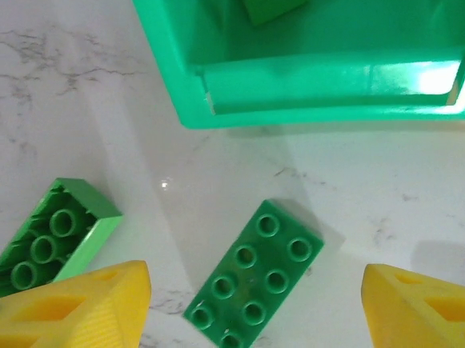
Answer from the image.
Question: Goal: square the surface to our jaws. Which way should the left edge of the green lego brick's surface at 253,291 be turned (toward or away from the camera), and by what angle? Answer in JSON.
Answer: {"turn": "toward", "degrees": 9}

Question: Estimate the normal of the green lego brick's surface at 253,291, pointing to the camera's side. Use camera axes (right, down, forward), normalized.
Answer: (-0.23, -0.06, -0.97)

